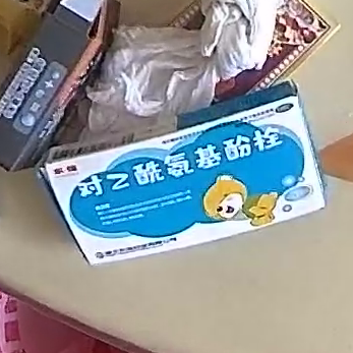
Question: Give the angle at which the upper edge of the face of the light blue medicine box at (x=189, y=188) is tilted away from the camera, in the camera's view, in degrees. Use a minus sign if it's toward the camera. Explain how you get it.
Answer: Normal (right, down, forward): [0.03, 0.50, -0.87]
Result: -31

